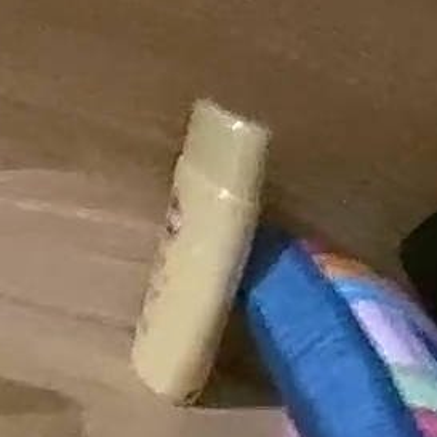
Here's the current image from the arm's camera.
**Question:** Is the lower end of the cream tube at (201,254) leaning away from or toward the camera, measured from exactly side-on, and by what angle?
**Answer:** Away from the camera by 18°

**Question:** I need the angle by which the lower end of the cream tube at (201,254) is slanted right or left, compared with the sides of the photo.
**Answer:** Left by 16°

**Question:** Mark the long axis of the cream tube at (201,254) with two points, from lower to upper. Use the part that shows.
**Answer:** (156,396) and (238,111)

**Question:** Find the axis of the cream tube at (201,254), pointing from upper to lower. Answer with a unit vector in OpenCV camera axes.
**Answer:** x=-0.33, y=0.91, z=0.26

